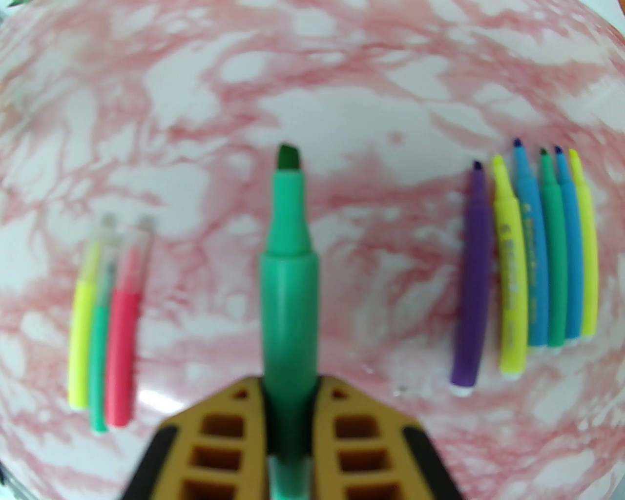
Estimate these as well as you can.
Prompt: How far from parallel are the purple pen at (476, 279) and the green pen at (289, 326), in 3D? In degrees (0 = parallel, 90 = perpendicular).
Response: 15°.

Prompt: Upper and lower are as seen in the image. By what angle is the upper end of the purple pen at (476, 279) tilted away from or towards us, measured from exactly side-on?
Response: 2° away.

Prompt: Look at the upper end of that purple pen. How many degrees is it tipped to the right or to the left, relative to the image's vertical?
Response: 4° right.

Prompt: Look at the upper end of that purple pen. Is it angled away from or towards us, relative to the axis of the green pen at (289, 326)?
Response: Away.

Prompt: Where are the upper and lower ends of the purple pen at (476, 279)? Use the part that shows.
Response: (476, 161) and (459, 396)

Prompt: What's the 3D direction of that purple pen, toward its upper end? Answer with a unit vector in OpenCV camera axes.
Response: (0.10, -0.99, 0.09)

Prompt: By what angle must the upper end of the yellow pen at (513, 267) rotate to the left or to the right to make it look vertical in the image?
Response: Turn it 4° right.

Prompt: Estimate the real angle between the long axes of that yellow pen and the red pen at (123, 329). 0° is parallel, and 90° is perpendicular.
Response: 13°.

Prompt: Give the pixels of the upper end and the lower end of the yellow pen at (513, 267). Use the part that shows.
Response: (496, 155) and (510, 379)

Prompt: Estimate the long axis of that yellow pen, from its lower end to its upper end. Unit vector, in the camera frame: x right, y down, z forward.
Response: (-0.05, -0.99, 0.10)

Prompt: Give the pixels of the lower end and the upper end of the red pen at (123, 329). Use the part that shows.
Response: (117, 427) and (140, 228)

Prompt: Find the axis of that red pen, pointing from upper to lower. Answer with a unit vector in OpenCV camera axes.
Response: (-0.17, 0.98, -0.12)

